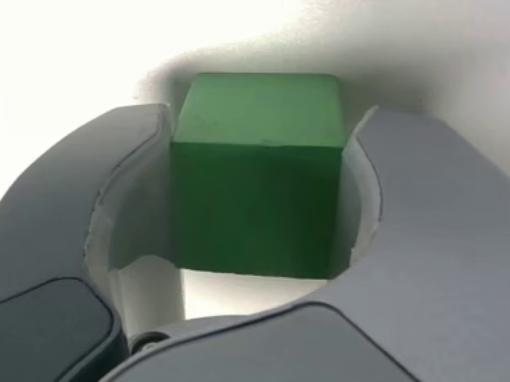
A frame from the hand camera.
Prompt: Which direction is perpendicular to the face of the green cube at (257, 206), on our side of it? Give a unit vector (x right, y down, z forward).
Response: x=-0.02, y=0.46, z=-0.89

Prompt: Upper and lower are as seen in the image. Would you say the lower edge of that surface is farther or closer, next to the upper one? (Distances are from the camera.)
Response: Farther

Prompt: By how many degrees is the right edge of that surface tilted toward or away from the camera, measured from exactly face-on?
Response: Toward by 1°

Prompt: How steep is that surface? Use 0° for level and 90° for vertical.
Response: 8°

